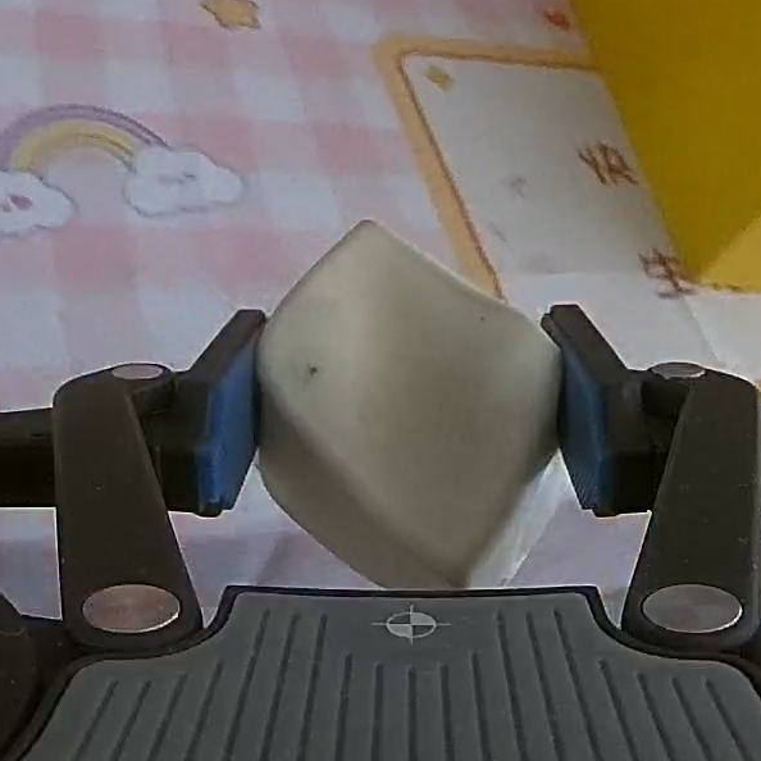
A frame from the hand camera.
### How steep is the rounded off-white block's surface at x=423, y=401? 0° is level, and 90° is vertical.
25°

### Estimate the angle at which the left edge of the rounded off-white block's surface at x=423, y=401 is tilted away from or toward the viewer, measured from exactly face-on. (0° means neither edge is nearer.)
0°

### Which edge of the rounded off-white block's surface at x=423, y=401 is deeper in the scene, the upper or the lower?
The upper edge

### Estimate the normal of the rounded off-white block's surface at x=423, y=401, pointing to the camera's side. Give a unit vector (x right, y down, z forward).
x=-0.03, y=-0.43, z=-0.90

